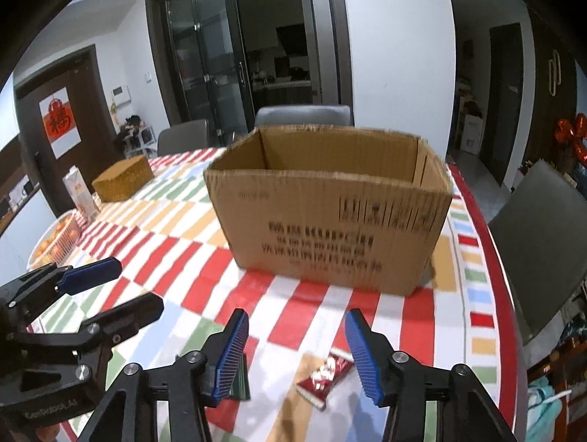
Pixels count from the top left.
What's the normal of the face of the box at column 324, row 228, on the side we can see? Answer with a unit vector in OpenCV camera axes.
x=-0.31, y=0.63, z=-0.71
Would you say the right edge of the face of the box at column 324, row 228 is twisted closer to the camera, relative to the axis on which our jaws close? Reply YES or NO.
YES
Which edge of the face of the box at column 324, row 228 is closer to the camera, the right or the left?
Right
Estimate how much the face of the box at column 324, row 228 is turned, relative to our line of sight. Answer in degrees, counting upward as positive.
-42
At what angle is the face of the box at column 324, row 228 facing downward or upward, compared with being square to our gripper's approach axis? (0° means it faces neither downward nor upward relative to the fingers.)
Down by 35 deg
